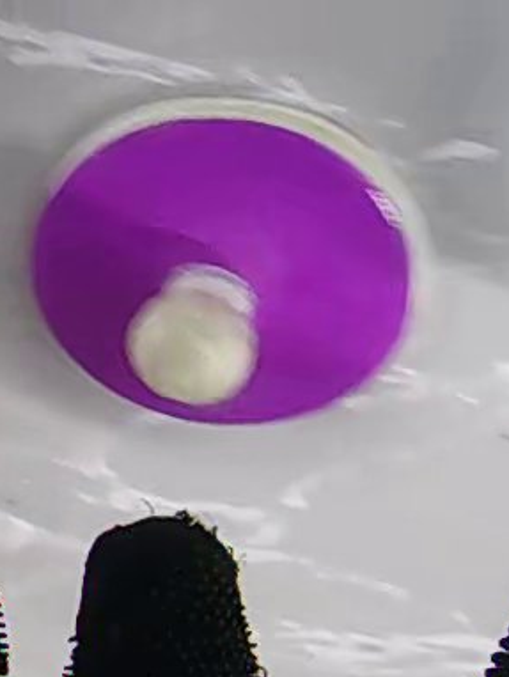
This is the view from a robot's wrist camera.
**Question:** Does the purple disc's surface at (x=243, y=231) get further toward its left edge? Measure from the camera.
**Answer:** yes

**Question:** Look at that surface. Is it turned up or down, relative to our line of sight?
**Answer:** down

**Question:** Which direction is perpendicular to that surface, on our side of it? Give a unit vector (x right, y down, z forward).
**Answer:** (-0.20, 0.64, -0.74)

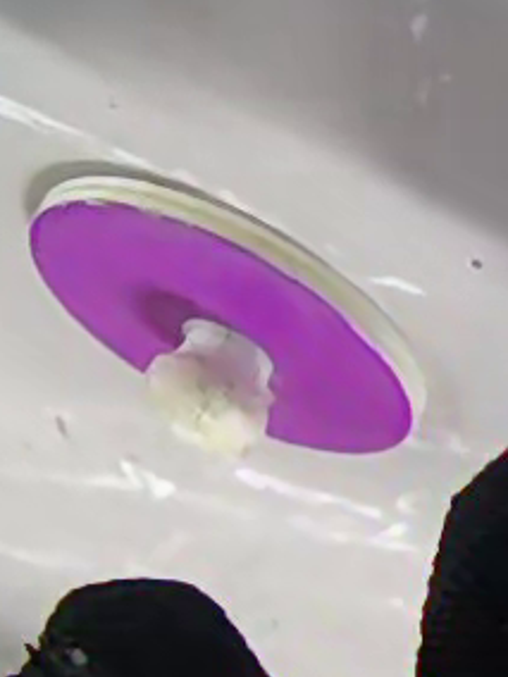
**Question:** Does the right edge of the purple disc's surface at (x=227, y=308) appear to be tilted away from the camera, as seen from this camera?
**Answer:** no

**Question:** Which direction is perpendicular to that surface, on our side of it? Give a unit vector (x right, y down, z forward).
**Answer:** (-0.44, 0.79, -0.44)

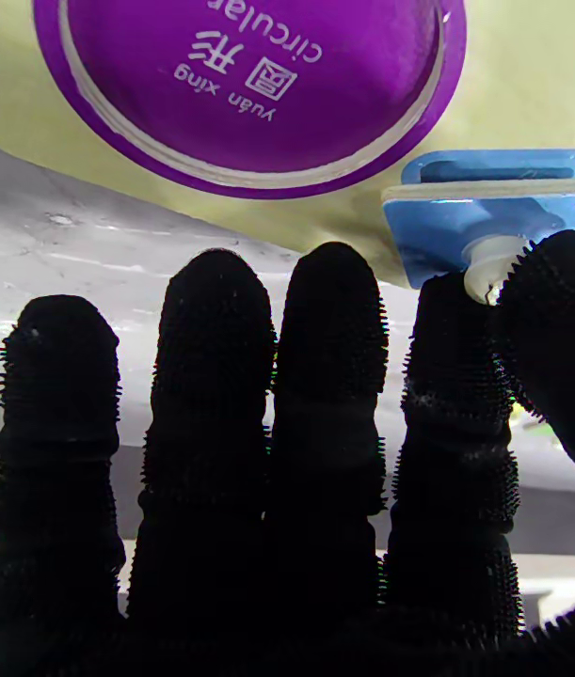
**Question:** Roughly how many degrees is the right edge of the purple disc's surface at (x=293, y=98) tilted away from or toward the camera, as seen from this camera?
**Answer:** toward by 2 degrees

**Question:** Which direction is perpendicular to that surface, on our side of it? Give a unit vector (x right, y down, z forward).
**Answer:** (-0.03, 0.94, -0.35)

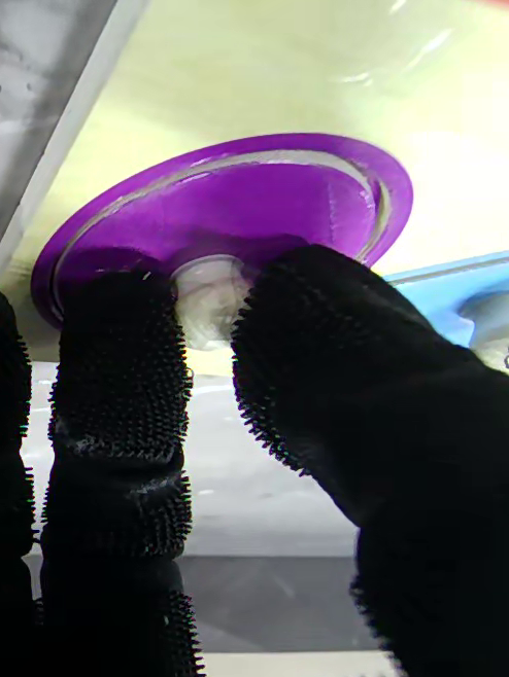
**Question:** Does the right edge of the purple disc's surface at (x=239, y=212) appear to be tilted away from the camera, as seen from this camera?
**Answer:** yes

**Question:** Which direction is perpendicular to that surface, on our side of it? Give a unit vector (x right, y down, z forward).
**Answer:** (0.24, 0.86, -0.45)

